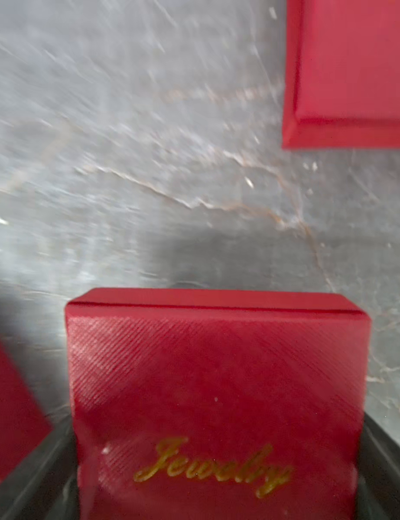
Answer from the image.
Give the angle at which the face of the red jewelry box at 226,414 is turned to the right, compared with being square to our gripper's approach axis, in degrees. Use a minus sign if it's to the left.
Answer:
-1
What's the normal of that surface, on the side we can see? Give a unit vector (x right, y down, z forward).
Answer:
[-0.07, 0.06, -1.00]
